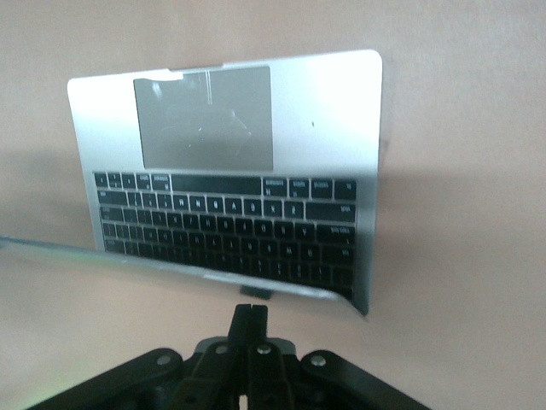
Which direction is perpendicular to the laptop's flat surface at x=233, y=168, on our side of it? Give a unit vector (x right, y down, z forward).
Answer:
(-0.35, 0.24, -0.90)
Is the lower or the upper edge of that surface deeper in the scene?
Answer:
lower
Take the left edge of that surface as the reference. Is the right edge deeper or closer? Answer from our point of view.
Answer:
closer
